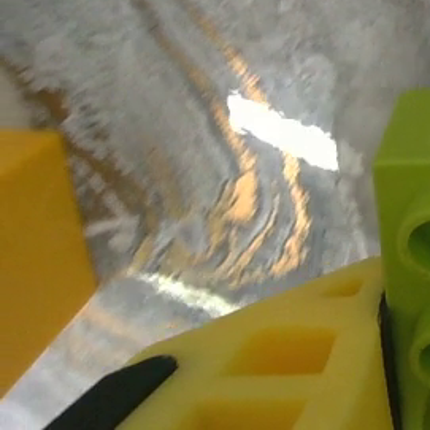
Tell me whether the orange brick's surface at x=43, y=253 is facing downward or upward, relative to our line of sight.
Down

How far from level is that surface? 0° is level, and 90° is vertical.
87 degrees

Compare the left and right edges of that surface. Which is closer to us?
Left

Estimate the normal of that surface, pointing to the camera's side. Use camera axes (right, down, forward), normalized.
(0.89, 0.13, -0.44)

